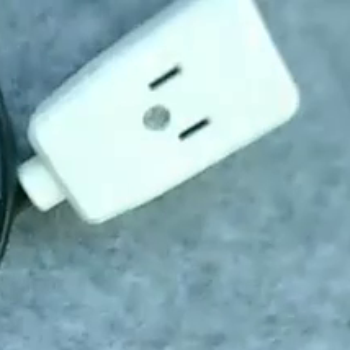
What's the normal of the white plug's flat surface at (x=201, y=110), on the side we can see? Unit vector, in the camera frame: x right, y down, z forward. x=0.10, y=0.28, z=-0.95
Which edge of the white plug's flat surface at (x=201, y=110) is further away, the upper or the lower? The lower edge.
